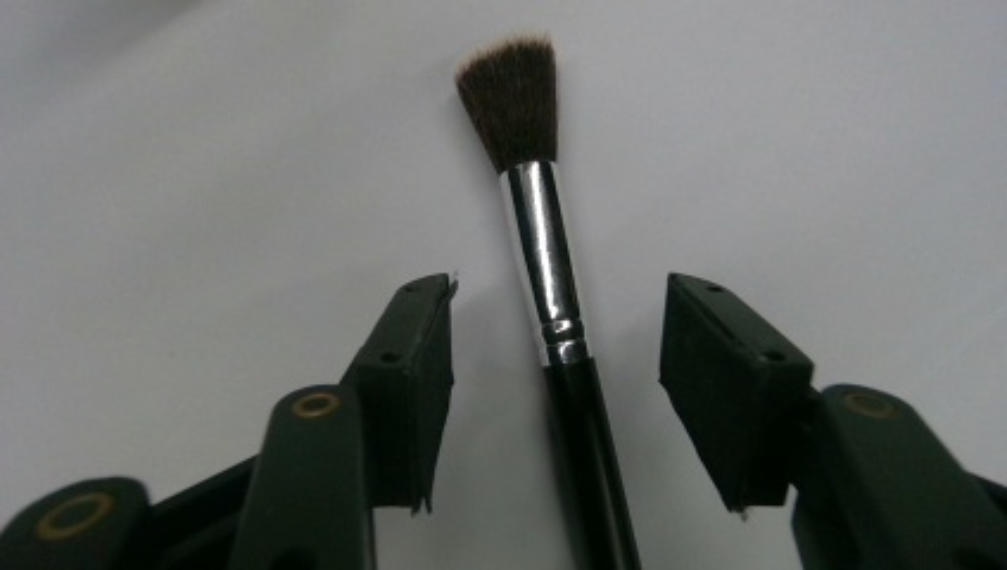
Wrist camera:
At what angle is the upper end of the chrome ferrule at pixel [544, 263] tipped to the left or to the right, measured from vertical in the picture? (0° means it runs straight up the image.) 11 deg left
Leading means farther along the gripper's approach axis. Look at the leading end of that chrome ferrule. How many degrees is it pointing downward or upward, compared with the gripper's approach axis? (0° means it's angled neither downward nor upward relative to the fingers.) 63 deg up
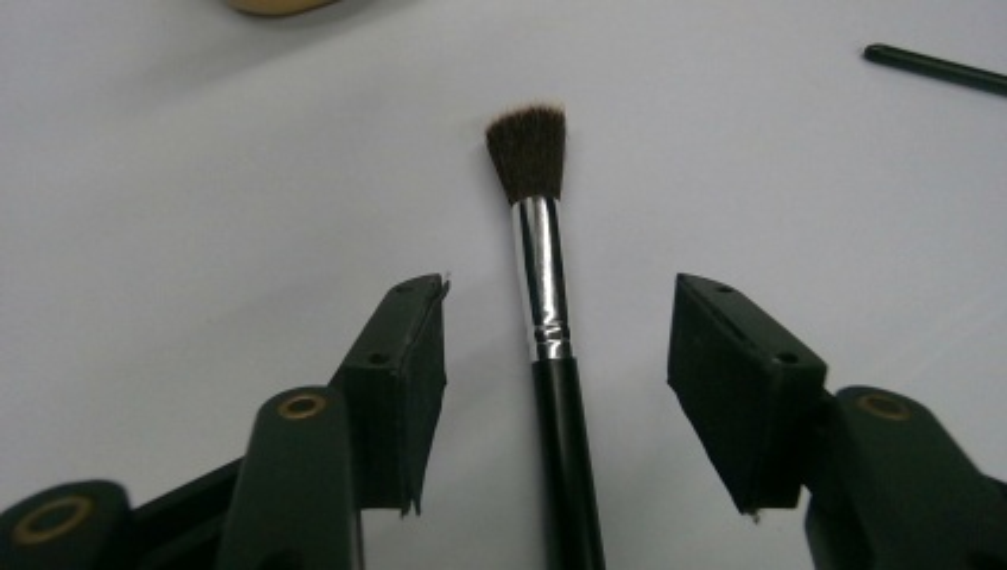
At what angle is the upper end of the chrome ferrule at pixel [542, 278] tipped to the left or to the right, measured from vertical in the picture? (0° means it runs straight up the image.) 7 deg left
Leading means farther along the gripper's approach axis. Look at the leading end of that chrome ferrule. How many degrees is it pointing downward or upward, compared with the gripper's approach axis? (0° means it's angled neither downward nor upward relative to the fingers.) 52 deg up
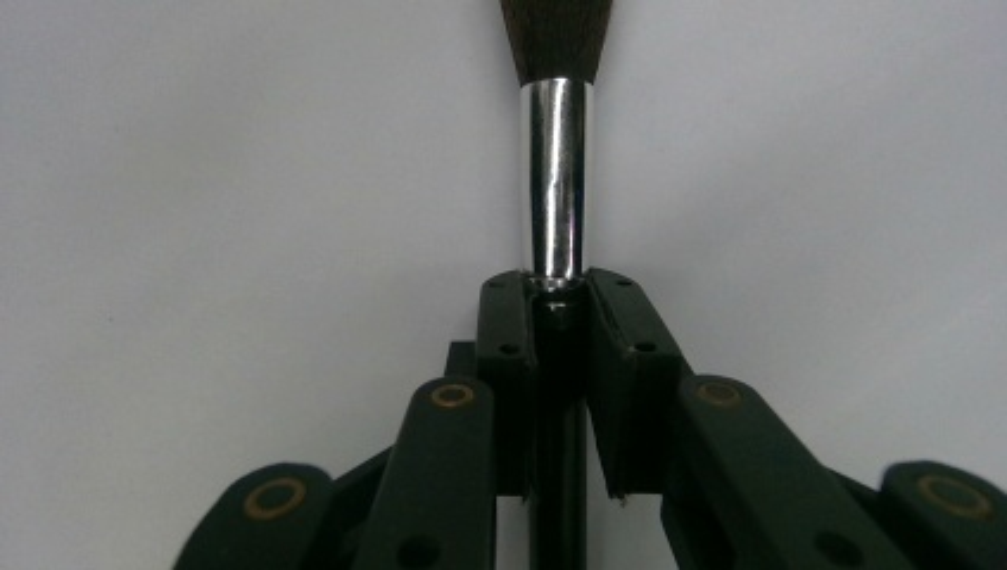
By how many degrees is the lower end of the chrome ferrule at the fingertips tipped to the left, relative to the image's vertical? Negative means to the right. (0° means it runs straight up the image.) 2
